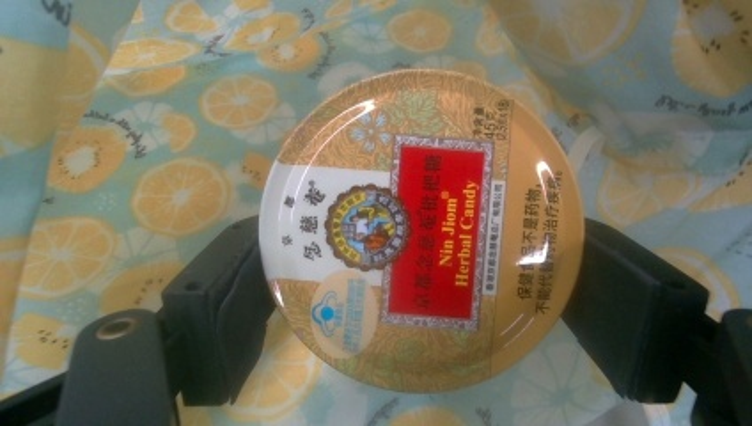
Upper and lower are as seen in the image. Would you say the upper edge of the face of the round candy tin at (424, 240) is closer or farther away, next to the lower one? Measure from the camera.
closer
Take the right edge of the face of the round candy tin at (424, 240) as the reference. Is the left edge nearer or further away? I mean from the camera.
nearer
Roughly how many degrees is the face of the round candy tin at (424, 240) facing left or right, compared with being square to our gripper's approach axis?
right by 5°
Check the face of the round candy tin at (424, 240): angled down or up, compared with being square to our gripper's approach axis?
up
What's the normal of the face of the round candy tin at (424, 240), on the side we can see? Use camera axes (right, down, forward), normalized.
(0.08, 0.13, -0.99)
